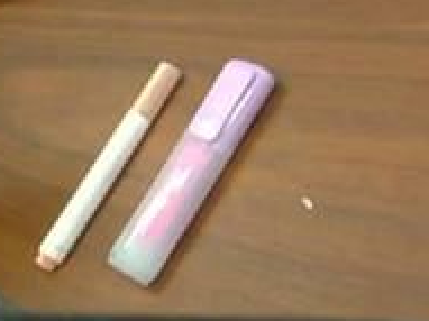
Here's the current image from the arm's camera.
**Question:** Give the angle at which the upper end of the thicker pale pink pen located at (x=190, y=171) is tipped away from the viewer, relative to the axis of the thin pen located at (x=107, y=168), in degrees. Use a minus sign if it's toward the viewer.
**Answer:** -2

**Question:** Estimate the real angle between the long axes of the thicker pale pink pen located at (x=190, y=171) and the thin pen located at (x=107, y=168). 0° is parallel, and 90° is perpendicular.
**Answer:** 2 degrees

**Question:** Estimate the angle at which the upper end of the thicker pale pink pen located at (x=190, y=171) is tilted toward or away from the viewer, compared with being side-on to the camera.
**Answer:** 4 degrees away from the viewer

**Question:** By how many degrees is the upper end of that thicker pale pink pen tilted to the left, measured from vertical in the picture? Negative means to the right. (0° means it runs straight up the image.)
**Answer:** -32

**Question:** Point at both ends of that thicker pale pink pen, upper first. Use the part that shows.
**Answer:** (x=256, y=63) and (x=125, y=276)

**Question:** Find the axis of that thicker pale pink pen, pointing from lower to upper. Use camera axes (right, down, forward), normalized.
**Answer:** x=0.50, y=-0.86, z=0.10

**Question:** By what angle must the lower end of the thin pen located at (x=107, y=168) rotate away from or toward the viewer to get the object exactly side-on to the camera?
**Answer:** turn it 4 degrees away from the viewer

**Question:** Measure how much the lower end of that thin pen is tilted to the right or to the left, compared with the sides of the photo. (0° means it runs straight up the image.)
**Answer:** 33 degrees to the left

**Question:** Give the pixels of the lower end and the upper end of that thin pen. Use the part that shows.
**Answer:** (x=42, y=268) and (x=172, y=66)

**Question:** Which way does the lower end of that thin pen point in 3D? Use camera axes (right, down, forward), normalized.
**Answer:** x=-0.51, y=0.85, z=-0.13

